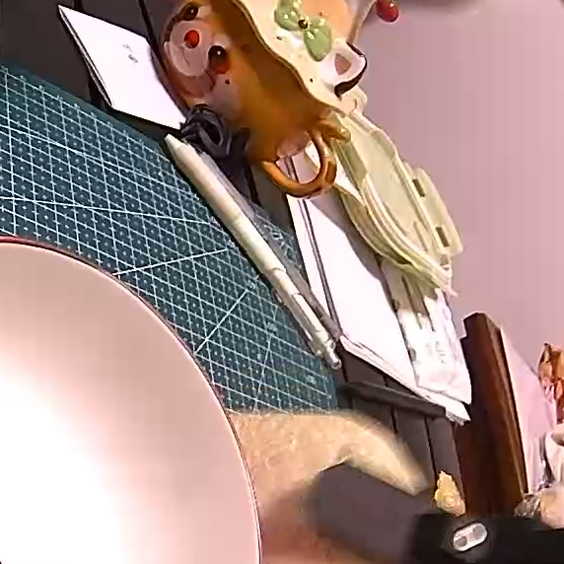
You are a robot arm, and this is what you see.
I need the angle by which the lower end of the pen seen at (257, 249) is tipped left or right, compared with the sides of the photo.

36° right

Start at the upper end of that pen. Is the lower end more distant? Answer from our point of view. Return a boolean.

true

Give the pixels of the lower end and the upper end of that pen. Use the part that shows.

(339, 369) and (167, 134)

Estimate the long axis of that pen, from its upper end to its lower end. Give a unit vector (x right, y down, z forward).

[0.58, 0.78, 0.24]

